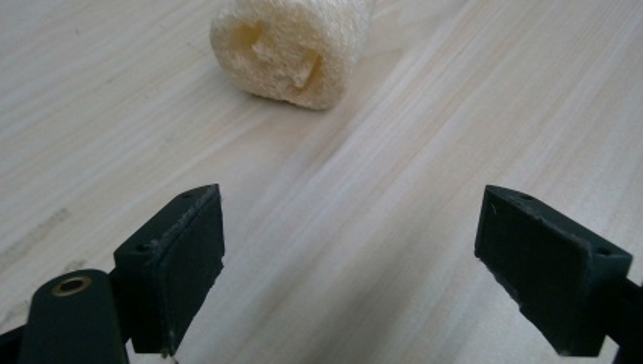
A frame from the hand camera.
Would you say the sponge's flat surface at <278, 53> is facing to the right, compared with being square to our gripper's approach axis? nope
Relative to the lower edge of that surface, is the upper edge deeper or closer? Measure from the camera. closer
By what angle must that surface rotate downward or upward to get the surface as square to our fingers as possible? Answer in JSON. {"turn": "up", "degrees": 45}
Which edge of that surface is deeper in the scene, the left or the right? the left edge
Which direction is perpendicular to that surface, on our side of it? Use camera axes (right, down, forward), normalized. [-0.18, 0.88, -0.45]
